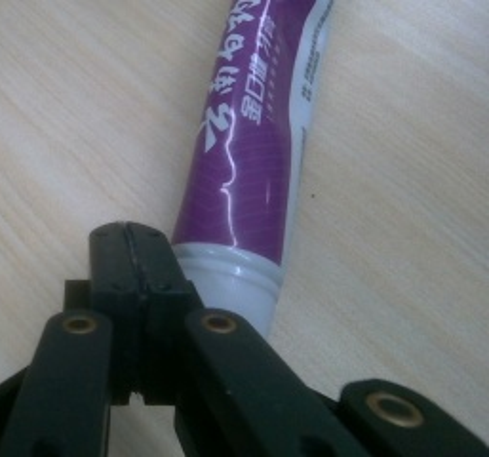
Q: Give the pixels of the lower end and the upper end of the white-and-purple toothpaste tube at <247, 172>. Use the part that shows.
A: <220, 324> and <278, 0>
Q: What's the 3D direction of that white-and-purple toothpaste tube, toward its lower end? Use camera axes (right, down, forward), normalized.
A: x=-0.15, y=0.93, z=-0.33
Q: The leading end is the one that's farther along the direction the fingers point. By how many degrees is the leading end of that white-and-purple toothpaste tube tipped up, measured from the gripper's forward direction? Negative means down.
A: 57
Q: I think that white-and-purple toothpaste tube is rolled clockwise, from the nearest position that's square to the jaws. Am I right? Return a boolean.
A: True
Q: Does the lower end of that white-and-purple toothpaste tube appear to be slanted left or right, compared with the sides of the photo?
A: Left
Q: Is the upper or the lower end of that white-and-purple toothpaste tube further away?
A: Upper
